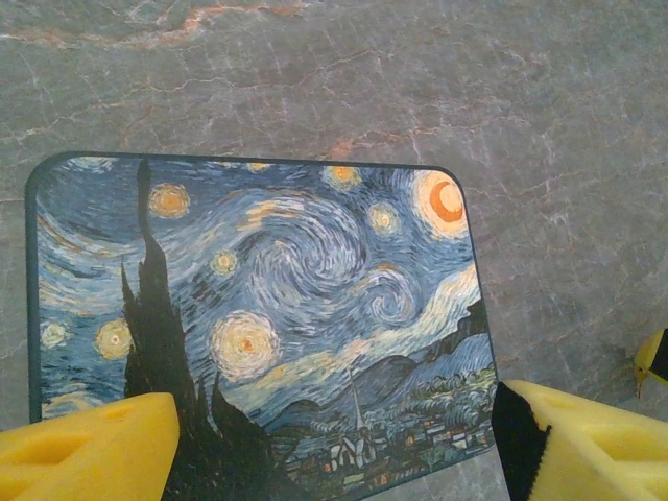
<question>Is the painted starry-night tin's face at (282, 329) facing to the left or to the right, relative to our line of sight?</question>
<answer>to the right</answer>
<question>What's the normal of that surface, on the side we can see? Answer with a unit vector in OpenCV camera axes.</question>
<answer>[0.43, -0.18, -0.88]</answer>
